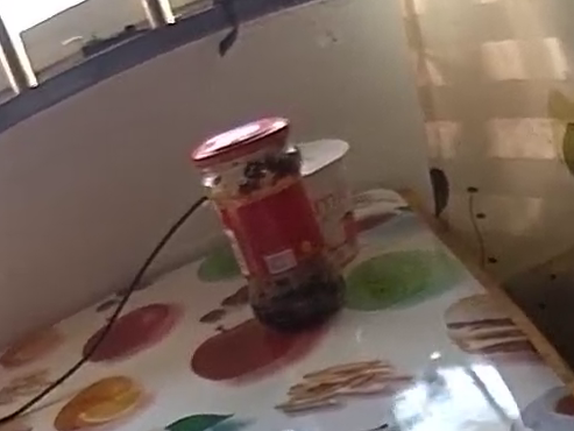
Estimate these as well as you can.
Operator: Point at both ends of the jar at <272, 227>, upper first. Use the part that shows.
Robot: <235, 127> and <309, 327>
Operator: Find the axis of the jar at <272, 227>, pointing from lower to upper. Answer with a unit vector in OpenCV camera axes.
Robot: x=-0.32, y=-0.90, z=-0.28
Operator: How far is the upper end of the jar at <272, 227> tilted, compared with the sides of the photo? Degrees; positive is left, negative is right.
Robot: 20
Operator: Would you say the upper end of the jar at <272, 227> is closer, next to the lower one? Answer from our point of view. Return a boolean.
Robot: True
